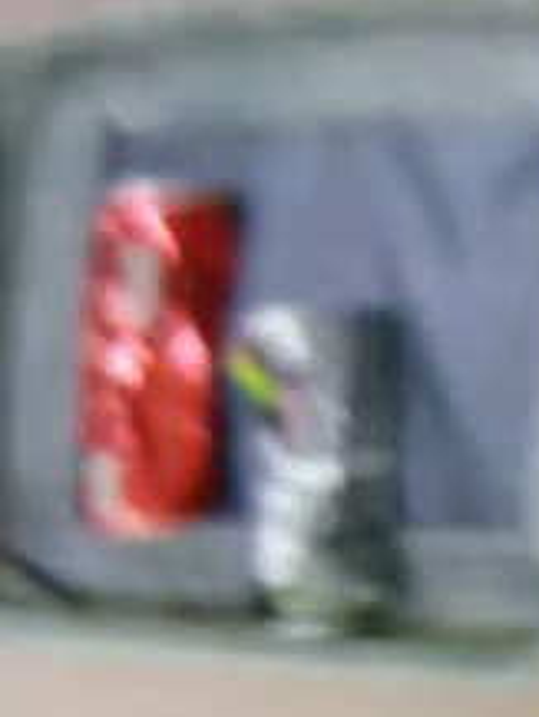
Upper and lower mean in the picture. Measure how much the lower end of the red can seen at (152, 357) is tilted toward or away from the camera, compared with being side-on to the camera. Toward by 1 degree
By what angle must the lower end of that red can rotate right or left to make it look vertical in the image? Turn it right by 5 degrees
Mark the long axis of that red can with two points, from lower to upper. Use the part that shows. (142, 537) and (175, 179)
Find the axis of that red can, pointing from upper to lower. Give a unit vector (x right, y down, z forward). (-0.05, 1.00, -0.02)
